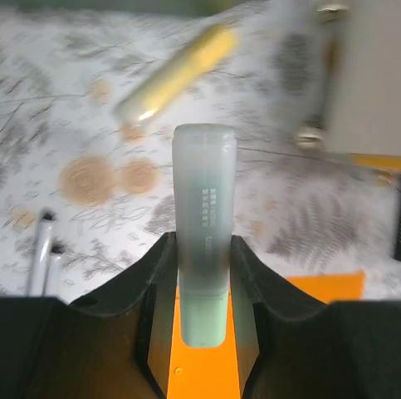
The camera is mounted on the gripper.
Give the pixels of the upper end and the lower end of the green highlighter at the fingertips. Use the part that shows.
(202, 124) and (204, 347)
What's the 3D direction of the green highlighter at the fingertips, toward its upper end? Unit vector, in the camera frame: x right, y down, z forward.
(-0.01, -0.90, -0.43)
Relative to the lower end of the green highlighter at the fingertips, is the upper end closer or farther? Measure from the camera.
Closer
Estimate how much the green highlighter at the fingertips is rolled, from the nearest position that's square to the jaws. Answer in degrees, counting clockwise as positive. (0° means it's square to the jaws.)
0
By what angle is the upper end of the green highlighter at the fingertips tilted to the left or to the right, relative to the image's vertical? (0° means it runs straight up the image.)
0°
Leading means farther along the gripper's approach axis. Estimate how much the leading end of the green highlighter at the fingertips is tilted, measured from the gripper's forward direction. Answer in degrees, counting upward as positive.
65
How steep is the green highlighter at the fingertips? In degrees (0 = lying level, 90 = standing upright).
10°
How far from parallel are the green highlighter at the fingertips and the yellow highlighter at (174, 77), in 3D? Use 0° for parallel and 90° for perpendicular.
55°
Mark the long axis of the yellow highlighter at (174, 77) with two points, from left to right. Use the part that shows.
(119, 123) and (231, 28)
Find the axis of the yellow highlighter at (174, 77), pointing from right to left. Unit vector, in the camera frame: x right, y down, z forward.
(-0.74, 0.67, -0.07)
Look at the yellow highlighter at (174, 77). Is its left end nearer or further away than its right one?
Nearer
